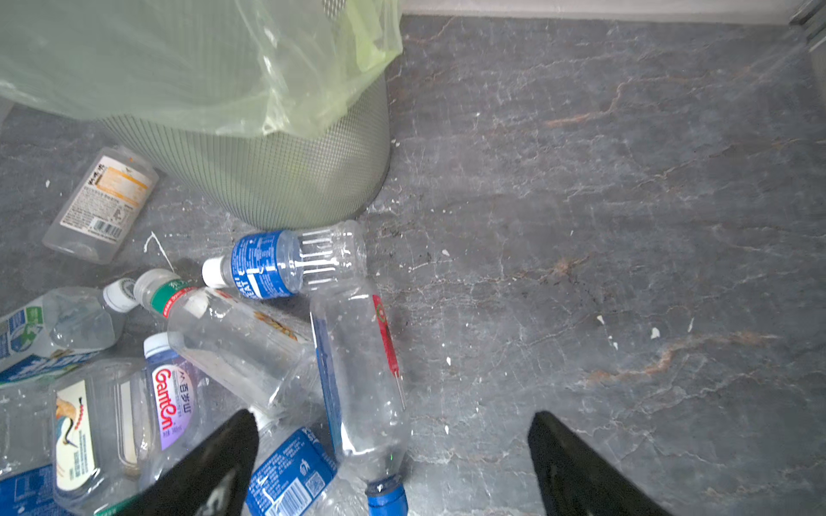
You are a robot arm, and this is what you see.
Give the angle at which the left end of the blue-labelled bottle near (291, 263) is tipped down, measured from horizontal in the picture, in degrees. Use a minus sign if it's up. 10
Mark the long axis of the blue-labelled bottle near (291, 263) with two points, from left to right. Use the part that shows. (203, 278) and (365, 250)
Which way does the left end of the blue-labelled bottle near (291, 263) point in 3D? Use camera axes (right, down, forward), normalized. [-0.99, 0.15, -0.02]
